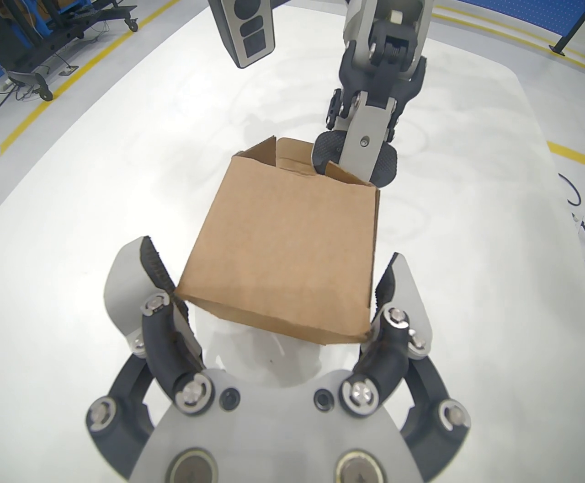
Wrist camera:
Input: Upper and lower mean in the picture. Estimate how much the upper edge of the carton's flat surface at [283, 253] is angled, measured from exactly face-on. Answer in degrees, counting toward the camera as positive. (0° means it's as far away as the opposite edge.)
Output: -25
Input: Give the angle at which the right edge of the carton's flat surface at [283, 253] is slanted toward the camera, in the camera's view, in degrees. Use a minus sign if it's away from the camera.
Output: -2
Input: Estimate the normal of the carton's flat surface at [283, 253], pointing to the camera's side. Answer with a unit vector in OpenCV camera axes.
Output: [0.07, -0.46, -0.88]
